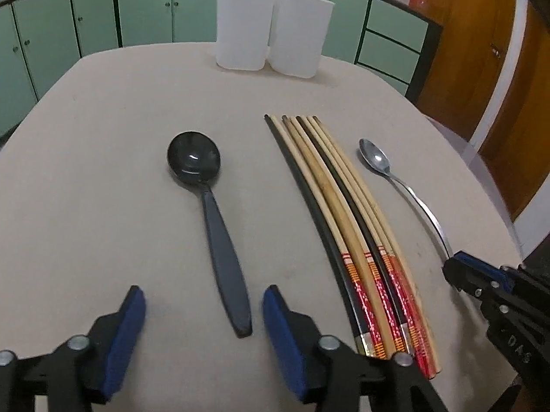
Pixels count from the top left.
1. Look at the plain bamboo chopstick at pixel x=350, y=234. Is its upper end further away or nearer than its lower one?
Further away
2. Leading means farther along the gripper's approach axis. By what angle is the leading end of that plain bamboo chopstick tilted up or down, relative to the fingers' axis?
38 degrees up
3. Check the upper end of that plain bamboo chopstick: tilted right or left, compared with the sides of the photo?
Left
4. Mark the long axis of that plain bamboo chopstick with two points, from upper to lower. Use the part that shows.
x=288, y=118 and x=391, y=356
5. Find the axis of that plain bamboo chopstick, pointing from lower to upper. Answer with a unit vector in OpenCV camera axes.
(-0.24, -0.75, 0.62)
